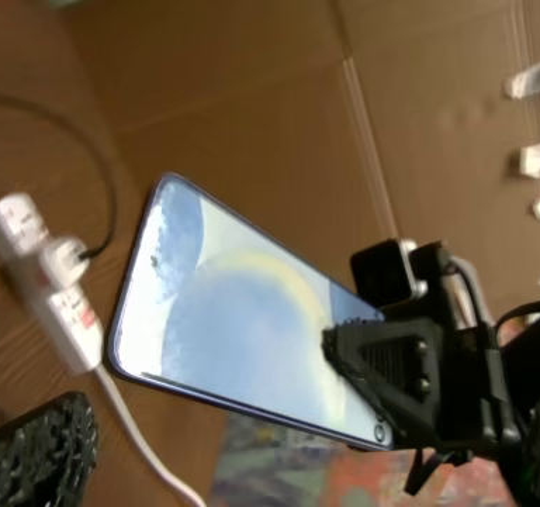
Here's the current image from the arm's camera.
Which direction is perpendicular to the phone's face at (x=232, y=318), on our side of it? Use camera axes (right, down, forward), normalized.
x=0.75, y=-0.24, z=-0.62
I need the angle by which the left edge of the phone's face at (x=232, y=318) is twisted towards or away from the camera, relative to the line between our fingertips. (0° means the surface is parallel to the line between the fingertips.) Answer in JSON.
{"direction": "towards", "degrees": 54}
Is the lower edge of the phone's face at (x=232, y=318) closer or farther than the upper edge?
Closer
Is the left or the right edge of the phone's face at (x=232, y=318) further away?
Right
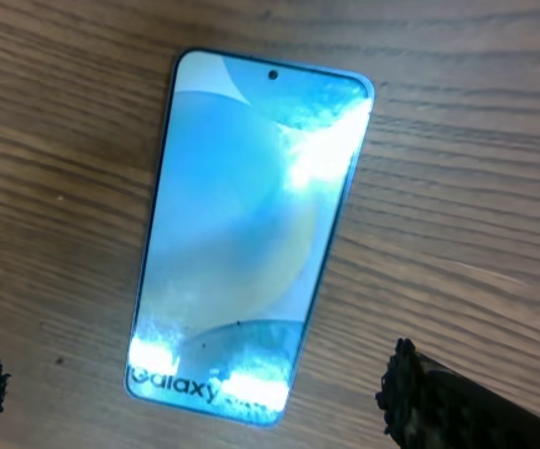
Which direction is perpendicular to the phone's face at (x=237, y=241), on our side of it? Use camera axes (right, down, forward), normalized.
x=0.06, y=0.25, z=-0.97
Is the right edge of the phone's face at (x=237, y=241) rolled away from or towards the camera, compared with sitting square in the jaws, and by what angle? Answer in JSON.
{"direction": "towards", "degrees": 6}
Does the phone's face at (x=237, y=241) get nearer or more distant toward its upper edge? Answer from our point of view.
Nearer
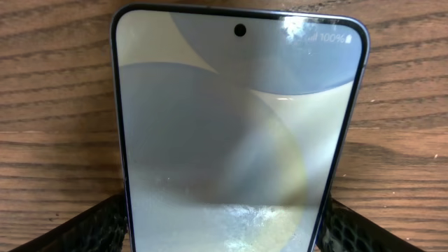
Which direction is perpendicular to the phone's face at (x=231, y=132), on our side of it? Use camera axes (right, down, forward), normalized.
x=0.00, y=0.33, z=-0.94
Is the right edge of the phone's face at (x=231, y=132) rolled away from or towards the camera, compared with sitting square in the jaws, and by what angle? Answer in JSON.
{"direction": "none", "degrees": 0}
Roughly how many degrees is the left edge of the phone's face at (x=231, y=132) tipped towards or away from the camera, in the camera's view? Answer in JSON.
{"direction": "towards", "degrees": 2}
